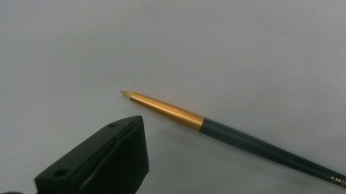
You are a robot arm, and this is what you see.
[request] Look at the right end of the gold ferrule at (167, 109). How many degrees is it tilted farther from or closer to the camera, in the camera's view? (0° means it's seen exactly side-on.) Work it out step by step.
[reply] Ends: right (202, 124); left (129, 94)
Axis, left to right (right, down, forward): [0.91, 0.38, -0.15]
Result: Closer to the camera by 9°.
